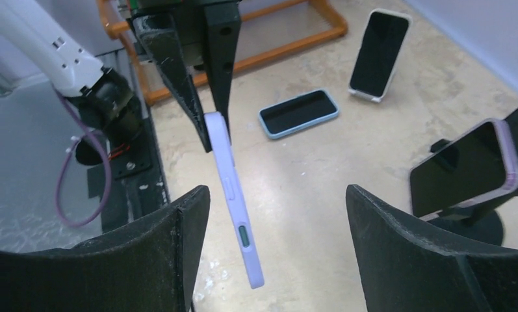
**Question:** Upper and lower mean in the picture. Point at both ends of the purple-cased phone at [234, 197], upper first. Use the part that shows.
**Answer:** [211, 112] and [258, 287]

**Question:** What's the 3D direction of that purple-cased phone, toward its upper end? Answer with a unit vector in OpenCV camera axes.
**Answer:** x=-0.22, y=-0.96, z=-0.18

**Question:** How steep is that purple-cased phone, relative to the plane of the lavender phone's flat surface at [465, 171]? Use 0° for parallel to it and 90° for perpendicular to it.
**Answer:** 23°

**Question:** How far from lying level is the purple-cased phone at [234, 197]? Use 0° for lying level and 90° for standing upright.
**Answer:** 44°

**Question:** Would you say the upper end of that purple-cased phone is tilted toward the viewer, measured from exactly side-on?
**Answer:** yes

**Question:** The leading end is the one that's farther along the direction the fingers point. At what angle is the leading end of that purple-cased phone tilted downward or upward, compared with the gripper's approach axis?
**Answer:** 51° up

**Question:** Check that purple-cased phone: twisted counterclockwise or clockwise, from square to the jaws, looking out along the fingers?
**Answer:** CCW

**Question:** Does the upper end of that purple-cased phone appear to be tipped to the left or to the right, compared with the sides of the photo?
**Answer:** left

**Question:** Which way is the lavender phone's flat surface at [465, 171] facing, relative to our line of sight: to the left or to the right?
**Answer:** left

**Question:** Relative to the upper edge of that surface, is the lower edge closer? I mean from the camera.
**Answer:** yes

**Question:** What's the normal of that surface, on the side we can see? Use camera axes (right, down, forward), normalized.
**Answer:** x=-0.99, y=-0.17, z=-0.04

